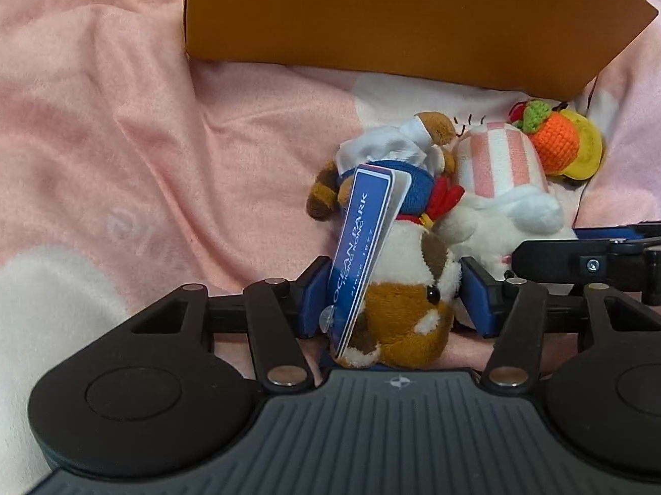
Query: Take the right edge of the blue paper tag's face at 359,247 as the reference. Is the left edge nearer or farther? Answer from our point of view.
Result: Farther
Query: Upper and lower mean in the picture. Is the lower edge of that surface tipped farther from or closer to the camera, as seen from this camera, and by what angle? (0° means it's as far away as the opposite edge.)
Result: 6 degrees closer to the camera
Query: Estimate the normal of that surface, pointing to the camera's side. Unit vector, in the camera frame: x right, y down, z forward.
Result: [-0.77, -0.08, -0.64]
